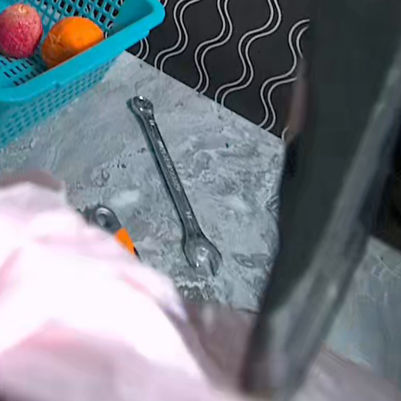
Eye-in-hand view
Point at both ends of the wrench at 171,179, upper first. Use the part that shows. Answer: 137,95 and 210,276
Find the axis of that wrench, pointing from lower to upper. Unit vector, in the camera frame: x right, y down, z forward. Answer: (-0.33, -0.76, 0.56)
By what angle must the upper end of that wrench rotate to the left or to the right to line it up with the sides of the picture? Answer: turn it to the right by 22°
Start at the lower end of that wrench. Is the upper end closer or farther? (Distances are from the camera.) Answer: farther
